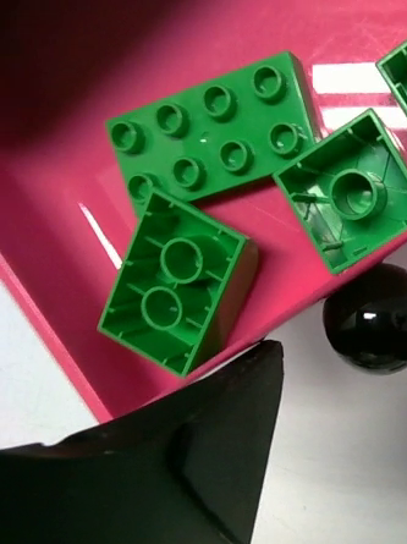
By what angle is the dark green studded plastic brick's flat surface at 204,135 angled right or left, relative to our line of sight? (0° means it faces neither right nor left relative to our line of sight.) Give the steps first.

Normal (right, down, forward): x=-0.50, y=0.10, z=-0.86
Result: 30 degrees left

